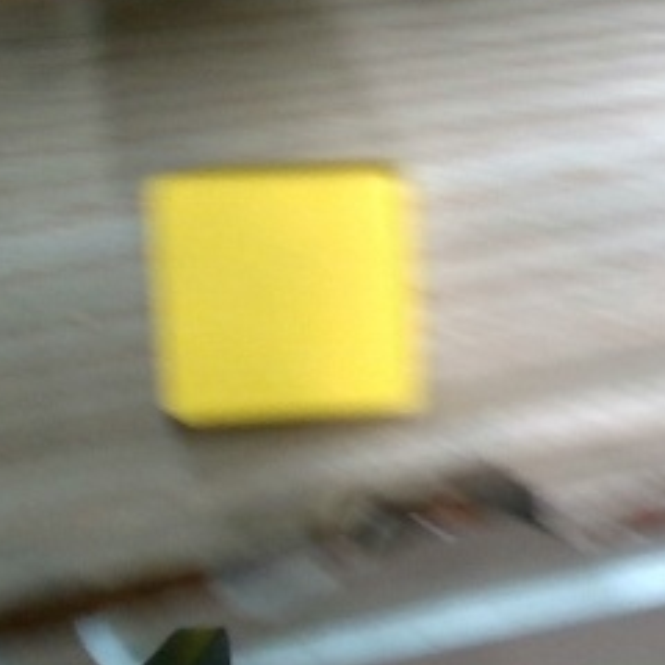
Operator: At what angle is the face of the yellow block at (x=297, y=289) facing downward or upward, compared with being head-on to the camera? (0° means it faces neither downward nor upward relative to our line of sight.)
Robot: down by 9°
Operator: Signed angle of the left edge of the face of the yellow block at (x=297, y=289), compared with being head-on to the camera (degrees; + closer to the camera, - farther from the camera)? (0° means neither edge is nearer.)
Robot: -8
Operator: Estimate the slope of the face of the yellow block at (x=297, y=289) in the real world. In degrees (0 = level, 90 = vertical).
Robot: 2°
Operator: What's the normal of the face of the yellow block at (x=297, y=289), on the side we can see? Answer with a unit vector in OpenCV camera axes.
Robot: [-0.11, 0.19, -0.97]
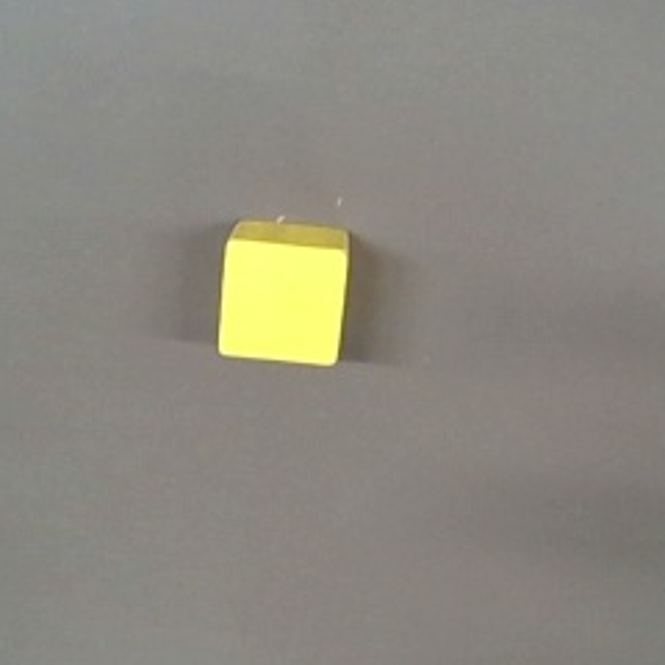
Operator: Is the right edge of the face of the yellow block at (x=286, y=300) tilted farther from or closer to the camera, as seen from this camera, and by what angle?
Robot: closer by 6°
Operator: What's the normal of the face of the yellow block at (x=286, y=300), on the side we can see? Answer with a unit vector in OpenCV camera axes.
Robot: [-0.06, 0.28, -0.96]
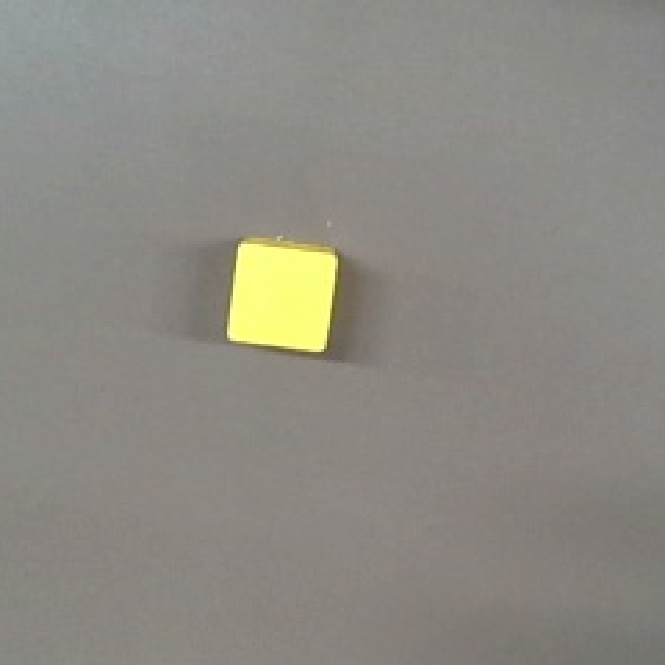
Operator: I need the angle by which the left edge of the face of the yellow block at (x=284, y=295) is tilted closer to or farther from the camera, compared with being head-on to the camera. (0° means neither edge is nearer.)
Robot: farther by 5°
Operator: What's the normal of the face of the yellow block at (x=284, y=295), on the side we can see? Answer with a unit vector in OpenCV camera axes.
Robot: [-0.05, 0.16, -0.99]
